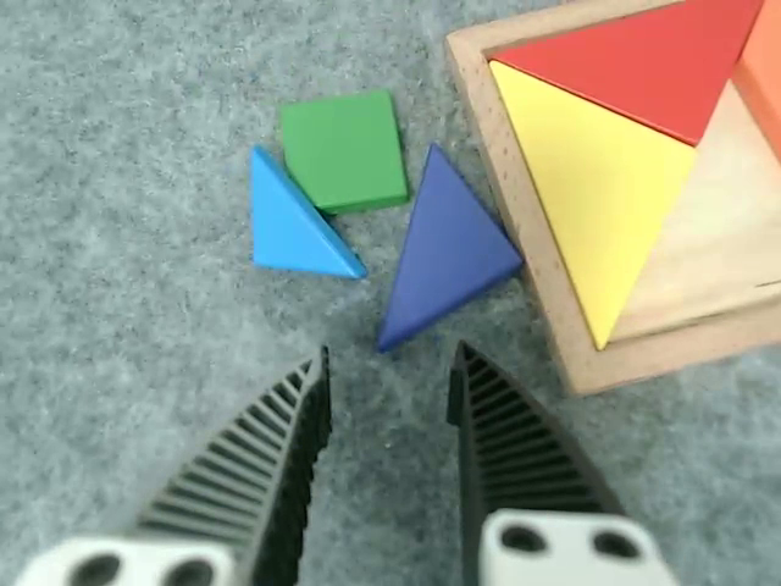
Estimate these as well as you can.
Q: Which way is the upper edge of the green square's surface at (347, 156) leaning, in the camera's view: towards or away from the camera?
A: Away.
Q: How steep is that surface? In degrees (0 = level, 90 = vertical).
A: 6 degrees.
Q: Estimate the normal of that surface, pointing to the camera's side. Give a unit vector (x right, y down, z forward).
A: x=-0.04, y=-0.21, z=-0.98
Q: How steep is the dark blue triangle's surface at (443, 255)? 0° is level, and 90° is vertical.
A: 1 degree.
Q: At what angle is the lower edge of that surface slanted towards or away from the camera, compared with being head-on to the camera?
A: Towards by 21 degrees.
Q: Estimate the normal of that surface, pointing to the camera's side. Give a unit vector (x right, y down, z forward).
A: x=-0.10, y=-0.30, z=-0.95
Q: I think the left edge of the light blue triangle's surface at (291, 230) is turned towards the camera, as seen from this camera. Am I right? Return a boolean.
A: False
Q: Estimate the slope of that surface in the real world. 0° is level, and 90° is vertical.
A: 27 degrees.
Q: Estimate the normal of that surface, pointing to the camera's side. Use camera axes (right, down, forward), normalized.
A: x=-0.27, y=0.15, z=-0.95
